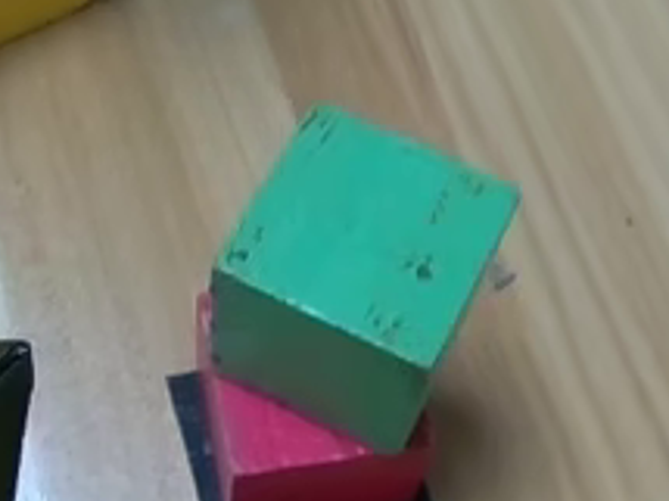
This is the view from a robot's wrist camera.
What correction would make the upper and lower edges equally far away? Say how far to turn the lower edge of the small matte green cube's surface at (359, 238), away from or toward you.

turn it 32 degrees away from me

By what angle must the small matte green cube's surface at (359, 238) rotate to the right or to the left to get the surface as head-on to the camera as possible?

turn it 4 degrees left

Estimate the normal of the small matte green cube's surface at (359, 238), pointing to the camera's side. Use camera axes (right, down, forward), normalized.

x=0.05, y=-0.51, z=-0.86

